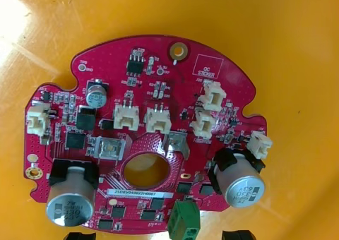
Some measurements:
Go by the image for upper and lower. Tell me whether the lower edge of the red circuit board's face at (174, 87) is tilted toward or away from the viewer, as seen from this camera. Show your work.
Normal (right, down, forward): x=0.18, y=0.49, z=-0.85
Result: Away from the viewer

